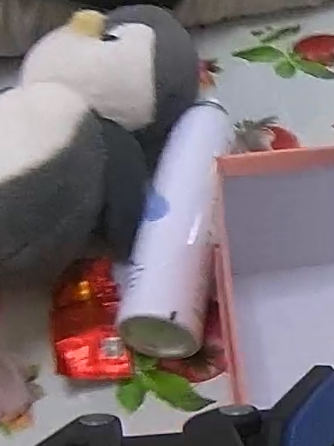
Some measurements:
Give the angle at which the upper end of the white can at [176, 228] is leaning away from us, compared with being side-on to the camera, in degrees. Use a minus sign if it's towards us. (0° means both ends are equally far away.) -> 39
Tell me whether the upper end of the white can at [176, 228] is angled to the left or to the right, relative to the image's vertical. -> right
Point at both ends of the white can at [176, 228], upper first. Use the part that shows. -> [201, 100] and [158, 357]
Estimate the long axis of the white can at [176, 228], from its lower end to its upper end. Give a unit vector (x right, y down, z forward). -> x=0.15, y=-0.78, z=0.61
